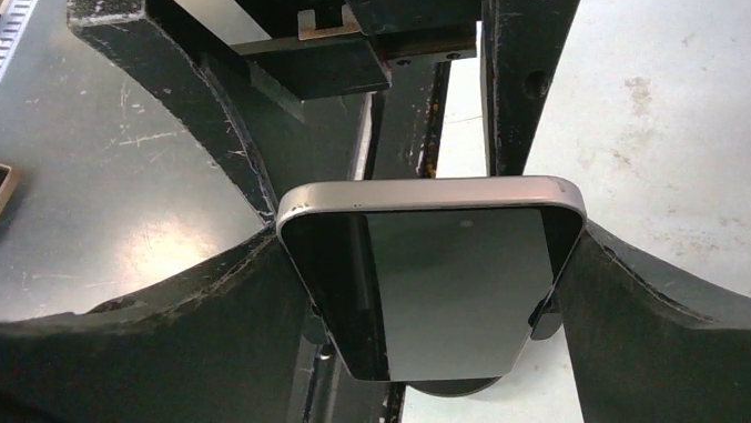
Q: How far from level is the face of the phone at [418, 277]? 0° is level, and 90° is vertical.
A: 65°.
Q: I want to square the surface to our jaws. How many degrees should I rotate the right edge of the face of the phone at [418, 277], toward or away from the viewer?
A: Turn it toward the viewer by 2°.
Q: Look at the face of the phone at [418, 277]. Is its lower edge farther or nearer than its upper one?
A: Farther.
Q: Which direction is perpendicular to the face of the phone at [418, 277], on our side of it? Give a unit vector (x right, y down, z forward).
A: x=-0.06, y=0.78, z=-0.62
